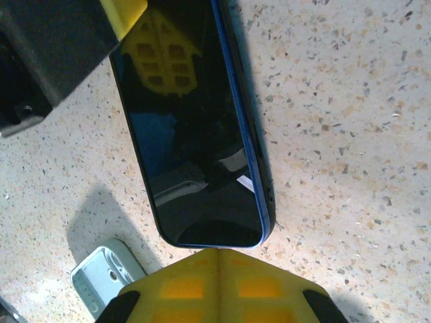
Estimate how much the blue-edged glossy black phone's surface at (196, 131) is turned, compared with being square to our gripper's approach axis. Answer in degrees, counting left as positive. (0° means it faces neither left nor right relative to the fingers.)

25

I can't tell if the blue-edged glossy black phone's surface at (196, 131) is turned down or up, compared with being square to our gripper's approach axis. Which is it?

up

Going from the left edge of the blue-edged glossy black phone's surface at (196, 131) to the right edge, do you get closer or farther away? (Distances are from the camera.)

closer

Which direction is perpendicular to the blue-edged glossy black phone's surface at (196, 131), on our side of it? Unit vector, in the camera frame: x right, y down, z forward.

[-0.43, 0.23, -0.87]

